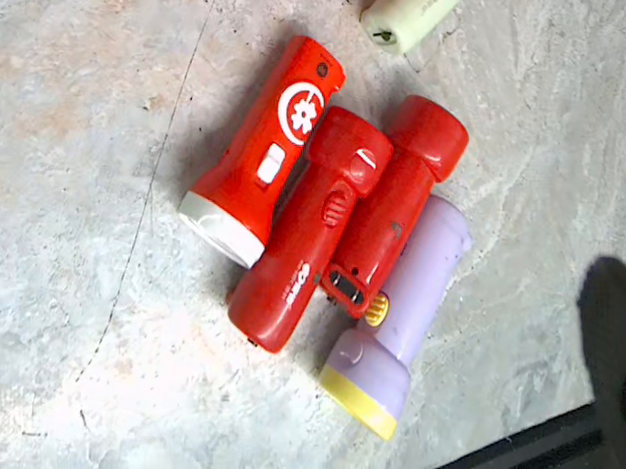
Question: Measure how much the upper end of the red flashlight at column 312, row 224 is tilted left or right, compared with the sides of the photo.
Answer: 27 degrees right.

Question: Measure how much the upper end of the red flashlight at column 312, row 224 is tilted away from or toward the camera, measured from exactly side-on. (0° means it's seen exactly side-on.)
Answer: 1 degree away from the camera.

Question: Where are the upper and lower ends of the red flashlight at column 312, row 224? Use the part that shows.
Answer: column 364, row 119 and column 253, row 342

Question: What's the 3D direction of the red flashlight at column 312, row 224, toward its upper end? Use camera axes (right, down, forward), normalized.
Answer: (0.51, -0.86, 0.00)

